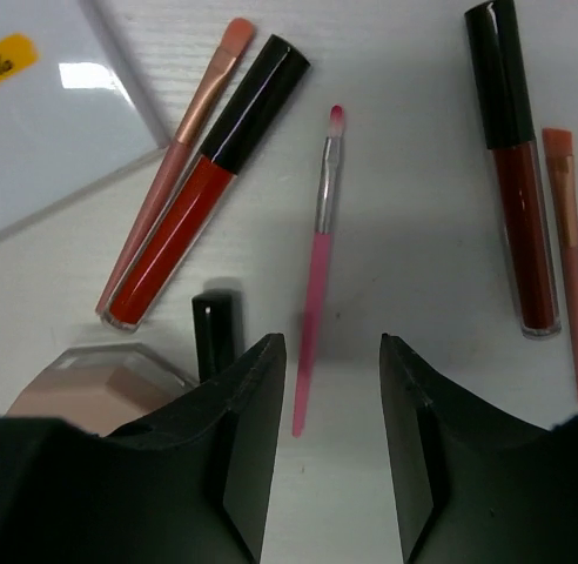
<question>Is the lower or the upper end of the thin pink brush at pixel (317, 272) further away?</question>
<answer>The lower end.</answer>
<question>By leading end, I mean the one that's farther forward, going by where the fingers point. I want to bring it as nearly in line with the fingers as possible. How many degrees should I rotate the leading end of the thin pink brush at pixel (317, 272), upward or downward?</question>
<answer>Turn it downward by 61 degrees.</answer>
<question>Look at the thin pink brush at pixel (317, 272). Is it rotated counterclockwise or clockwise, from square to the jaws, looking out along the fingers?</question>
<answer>Clockwise.</answer>
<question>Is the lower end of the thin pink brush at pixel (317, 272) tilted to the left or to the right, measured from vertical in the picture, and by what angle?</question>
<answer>To the left by 7 degrees.</answer>
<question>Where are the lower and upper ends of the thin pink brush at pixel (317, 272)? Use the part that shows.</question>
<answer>(297, 436) and (338, 106)</answer>
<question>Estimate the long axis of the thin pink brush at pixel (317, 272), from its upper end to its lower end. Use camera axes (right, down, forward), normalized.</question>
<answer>(-0.09, 0.93, 0.36)</answer>
